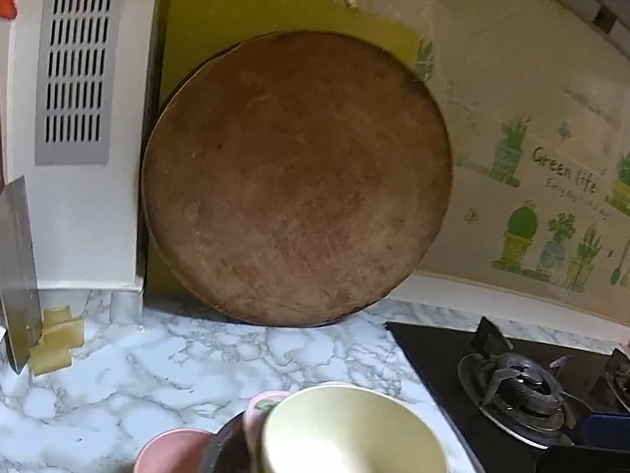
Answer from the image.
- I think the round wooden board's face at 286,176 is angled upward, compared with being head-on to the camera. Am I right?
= no
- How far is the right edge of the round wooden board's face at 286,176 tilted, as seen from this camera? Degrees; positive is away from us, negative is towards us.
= 17
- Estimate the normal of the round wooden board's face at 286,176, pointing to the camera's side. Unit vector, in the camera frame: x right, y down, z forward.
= x=0.33, y=0.39, z=-0.86
